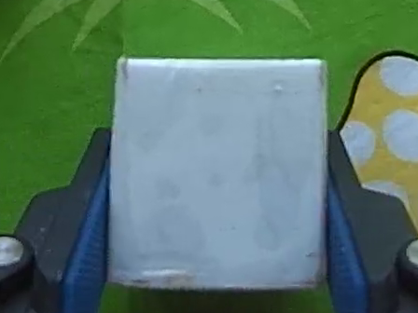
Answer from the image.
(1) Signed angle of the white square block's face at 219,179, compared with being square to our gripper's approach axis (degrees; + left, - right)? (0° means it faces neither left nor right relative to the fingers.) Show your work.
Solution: Normal (right, down, forward): x=-0.04, y=-0.09, z=-0.99
Fingers: x=0.01, y=-0.52, z=0.86
Result: 2
